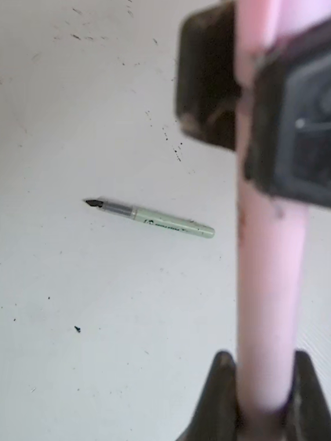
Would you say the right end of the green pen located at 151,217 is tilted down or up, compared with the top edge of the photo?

down

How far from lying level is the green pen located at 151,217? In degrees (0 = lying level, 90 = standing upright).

0 degrees

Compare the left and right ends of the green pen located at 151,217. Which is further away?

right

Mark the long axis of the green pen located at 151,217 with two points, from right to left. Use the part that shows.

214,233 and 84,200

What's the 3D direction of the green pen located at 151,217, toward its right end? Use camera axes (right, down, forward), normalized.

x=0.95, y=0.24, z=0.21

